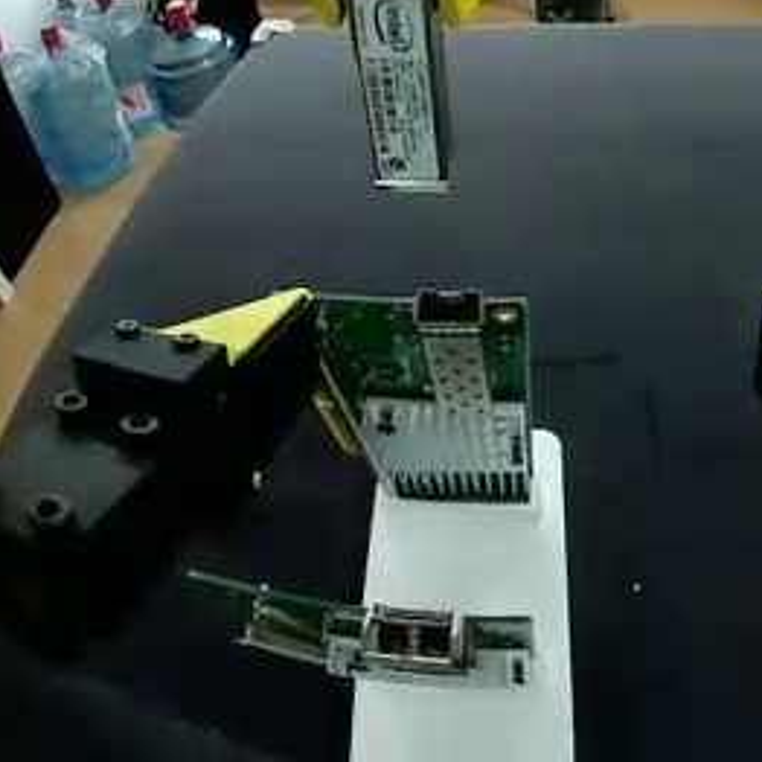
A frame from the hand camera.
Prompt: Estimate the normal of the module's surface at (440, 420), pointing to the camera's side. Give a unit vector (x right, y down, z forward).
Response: x=-0.15, y=0.83, z=-0.53

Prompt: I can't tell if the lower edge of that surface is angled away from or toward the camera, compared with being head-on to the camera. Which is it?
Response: Away from the camera

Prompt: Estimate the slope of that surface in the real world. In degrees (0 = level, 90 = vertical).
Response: 87°

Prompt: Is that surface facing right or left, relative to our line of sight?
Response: Left

